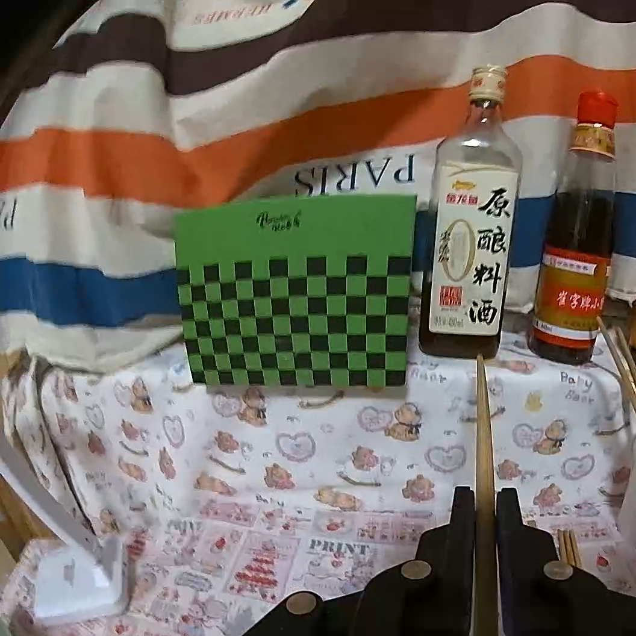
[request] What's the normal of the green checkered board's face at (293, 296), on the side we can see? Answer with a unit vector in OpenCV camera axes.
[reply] [-0.22, 0.30, -0.93]
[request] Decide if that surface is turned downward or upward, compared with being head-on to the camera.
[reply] Down.
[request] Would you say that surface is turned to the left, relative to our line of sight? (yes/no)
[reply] Yes.
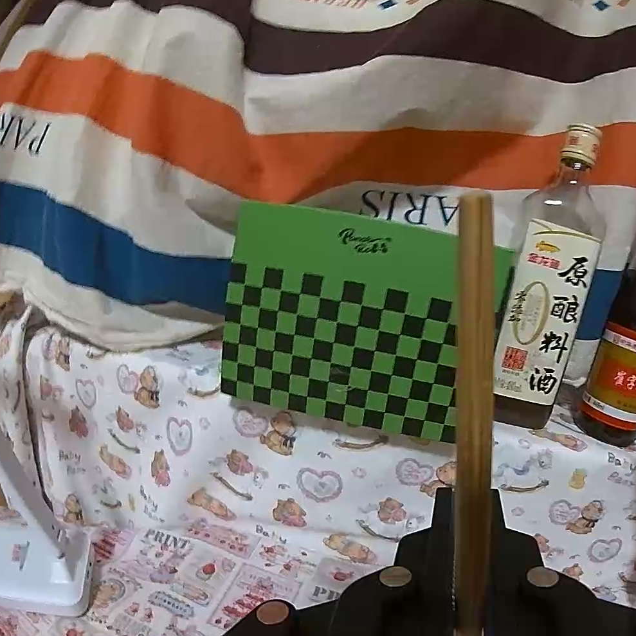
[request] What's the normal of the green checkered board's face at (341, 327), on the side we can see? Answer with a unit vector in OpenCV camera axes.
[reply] [-0.27, 0.19, -0.94]
